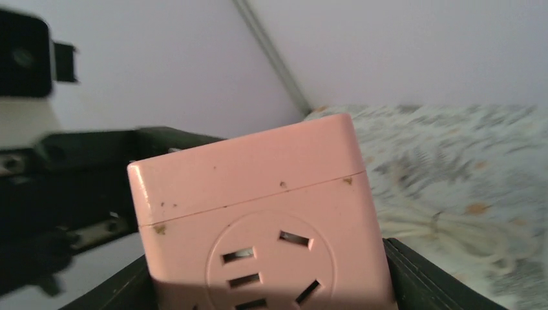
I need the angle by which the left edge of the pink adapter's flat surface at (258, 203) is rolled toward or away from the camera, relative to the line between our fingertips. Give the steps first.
Normal (right, down, forward): (0.04, 0.03, -1.00)
Line between the fingertips: (1.00, -0.01, -0.04)
Result: toward by 4°
